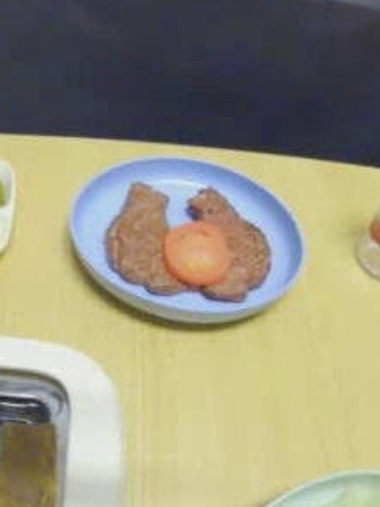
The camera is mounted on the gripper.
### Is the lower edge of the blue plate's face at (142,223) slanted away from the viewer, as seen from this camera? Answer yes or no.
no

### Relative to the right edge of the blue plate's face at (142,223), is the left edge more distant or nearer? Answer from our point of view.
nearer

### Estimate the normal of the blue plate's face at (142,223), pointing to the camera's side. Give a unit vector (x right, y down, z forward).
[0.17, -0.68, -0.72]

